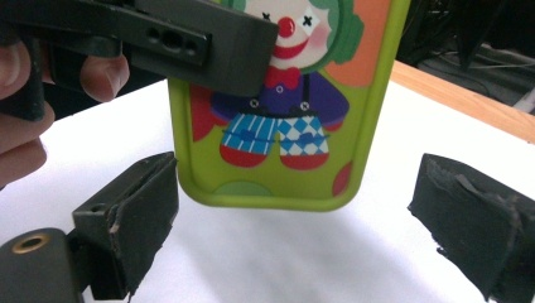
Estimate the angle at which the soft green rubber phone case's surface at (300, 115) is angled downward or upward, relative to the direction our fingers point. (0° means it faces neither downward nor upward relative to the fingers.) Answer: Down by 9 degrees.
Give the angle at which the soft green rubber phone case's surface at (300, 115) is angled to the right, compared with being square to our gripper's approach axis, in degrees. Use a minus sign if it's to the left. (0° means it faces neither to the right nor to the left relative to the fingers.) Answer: -2
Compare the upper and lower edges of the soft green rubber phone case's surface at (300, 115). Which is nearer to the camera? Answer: Upper.
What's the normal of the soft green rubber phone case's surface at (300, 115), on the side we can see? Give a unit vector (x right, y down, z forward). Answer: x=-0.03, y=0.46, z=-0.89
